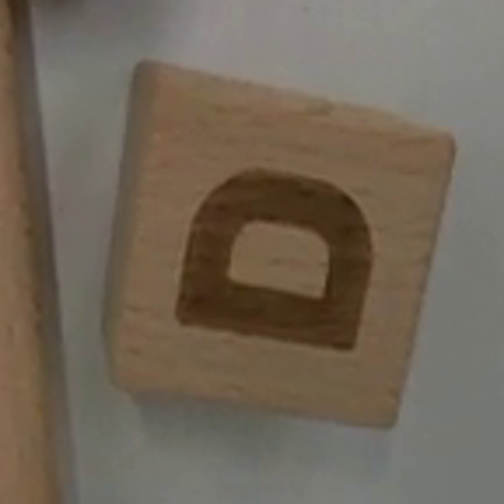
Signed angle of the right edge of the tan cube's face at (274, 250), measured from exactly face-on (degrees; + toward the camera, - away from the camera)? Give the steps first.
Normal (right, down, forward): [0.11, 0.16, -0.98]
Result: -7
